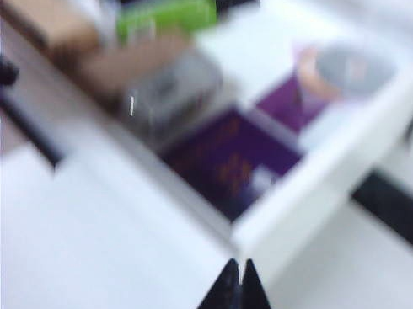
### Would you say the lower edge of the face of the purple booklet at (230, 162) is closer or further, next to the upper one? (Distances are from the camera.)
closer

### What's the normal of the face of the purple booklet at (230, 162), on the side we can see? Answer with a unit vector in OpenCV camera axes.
(-0.04, -0.65, -0.76)

